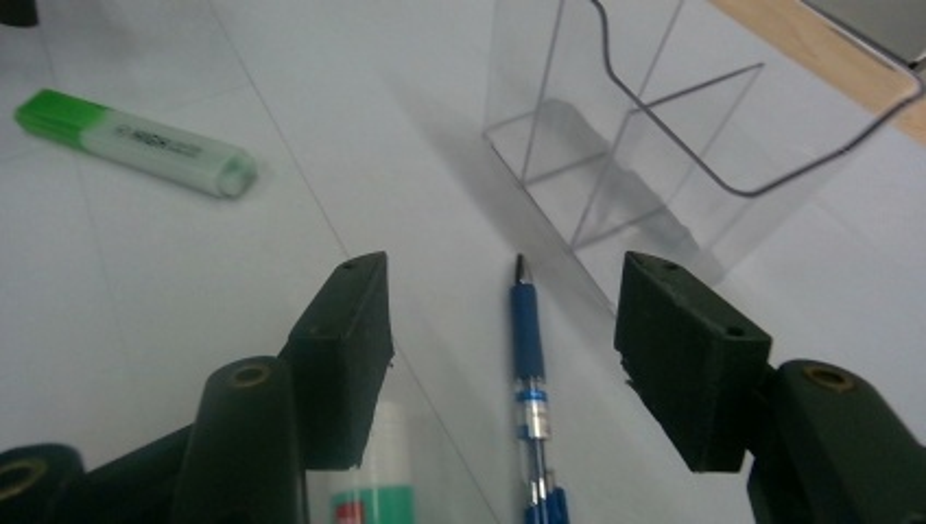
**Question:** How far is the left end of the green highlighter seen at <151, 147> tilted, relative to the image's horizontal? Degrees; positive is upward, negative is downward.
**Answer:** 17

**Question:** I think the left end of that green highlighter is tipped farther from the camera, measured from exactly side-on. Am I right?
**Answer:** Yep

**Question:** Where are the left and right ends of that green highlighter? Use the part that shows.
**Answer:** <18, 105> and <253, 179>

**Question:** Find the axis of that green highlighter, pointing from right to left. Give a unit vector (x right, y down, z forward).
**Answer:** x=-0.94, y=-0.30, z=0.15

